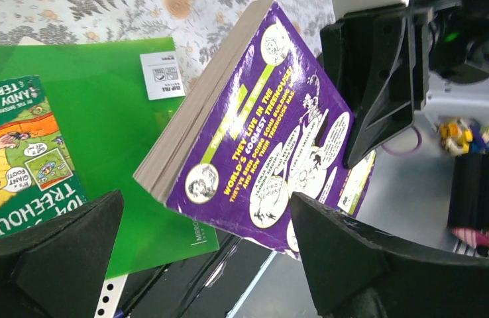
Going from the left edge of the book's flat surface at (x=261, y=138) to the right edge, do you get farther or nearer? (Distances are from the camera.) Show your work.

Normal (right, down, forward): x=0.66, y=0.20, z=-0.72
Result: Farther.

